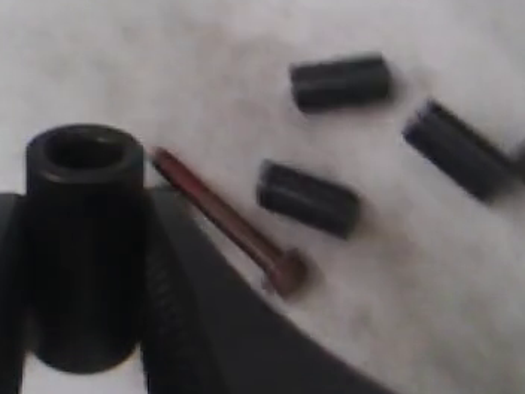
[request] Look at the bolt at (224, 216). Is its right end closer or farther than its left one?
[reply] closer
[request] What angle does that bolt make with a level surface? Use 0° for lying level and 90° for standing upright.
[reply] 5°
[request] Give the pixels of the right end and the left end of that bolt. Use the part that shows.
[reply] (301, 286) and (153, 152)
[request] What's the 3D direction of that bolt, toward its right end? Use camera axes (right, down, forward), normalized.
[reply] x=0.74, y=0.63, z=-0.24
